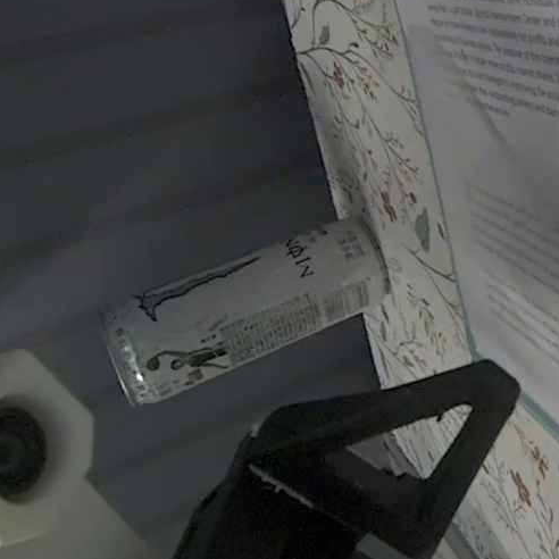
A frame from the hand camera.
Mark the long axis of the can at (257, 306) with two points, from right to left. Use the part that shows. (381, 253) and (113, 367)
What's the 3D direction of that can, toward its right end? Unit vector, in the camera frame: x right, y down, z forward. x=0.92, y=-0.37, z=0.13
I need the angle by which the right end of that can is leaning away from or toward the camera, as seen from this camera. 6° away from the camera
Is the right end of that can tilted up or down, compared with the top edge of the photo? up
